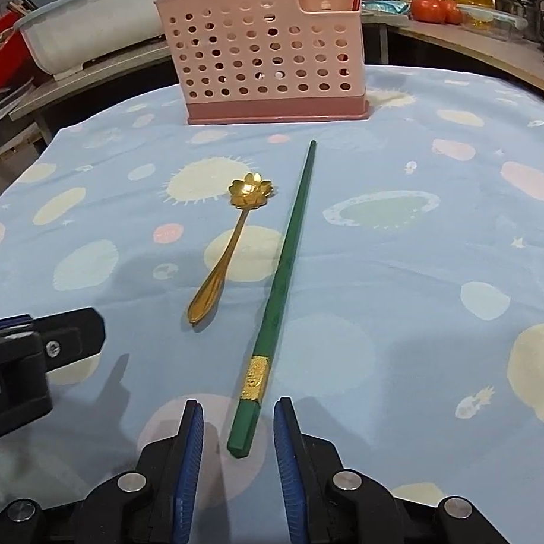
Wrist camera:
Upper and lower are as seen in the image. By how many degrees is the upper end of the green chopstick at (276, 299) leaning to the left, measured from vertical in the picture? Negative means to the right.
-14

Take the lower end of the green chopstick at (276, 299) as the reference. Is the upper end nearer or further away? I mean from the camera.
further away

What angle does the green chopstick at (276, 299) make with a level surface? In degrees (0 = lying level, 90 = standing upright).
2 degrees

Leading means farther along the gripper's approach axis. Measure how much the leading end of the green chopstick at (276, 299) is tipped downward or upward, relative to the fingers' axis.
37 degrees up

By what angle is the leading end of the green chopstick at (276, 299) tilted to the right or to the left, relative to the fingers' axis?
18 degrees right

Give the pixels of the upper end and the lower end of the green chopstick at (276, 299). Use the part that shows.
(314, 140) and (235, 457)

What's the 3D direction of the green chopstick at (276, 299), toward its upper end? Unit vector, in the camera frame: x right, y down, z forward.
[0.19, -0.68, 0.71]

